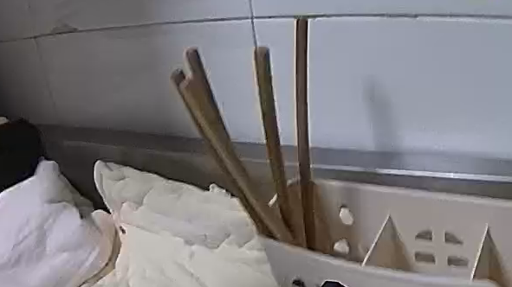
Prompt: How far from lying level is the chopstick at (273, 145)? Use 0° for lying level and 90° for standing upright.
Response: 80 deg.

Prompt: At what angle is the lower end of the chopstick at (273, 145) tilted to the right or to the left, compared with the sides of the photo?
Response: 9 deg to the right.

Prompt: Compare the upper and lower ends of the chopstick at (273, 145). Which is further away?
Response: The lower end.

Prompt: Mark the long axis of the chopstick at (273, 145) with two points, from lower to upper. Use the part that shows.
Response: (292, 243) and (260, 45)

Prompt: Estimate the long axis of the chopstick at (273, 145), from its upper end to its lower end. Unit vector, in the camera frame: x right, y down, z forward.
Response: (0.15, 0.79, 0.59)

